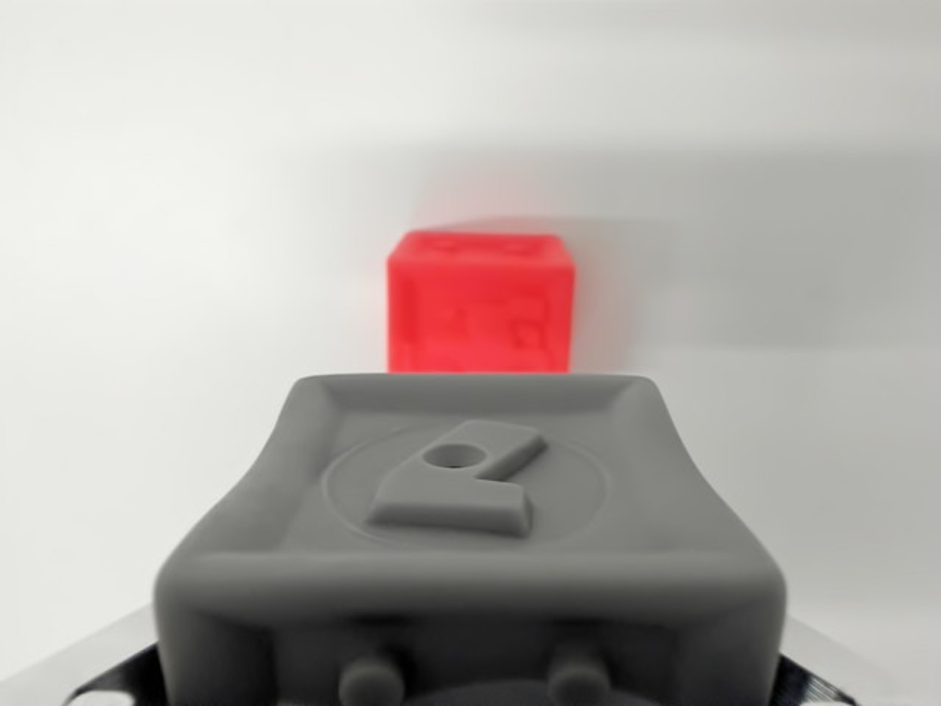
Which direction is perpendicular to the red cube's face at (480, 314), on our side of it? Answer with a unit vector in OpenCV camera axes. [-0.05, 0.27, -0.96]
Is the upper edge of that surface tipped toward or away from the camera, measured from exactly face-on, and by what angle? 13 deg toward the camera
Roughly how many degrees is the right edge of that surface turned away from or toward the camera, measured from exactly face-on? 2 deg toward the camera
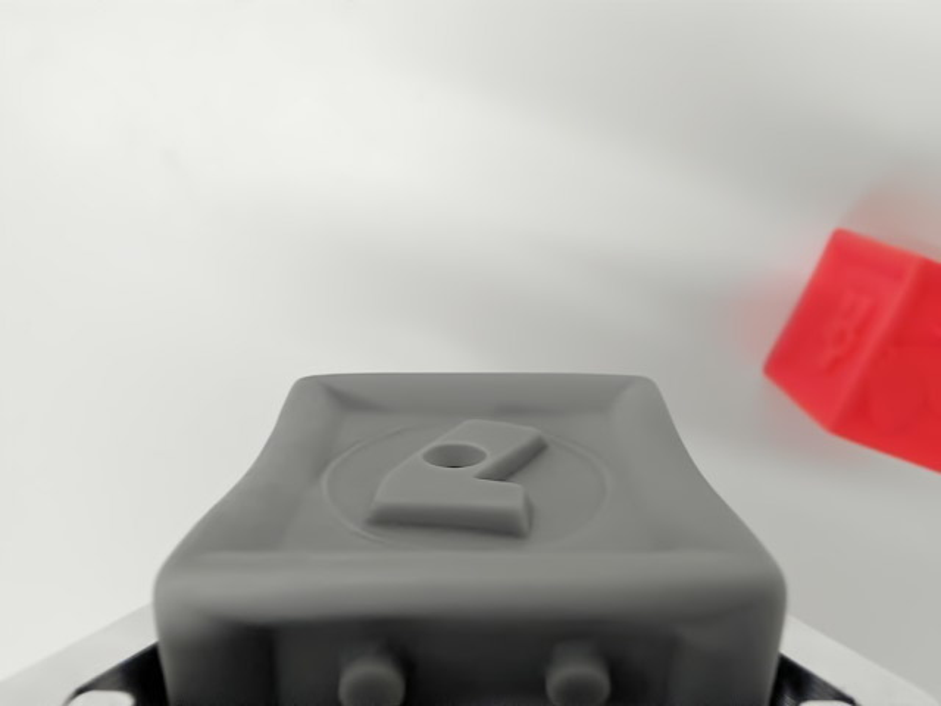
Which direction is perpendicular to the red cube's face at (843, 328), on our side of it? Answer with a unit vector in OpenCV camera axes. [-0.94, -0.34, -0.09]
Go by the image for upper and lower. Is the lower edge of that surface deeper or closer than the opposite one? closer
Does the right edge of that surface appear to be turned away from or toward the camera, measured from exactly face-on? toward the camera
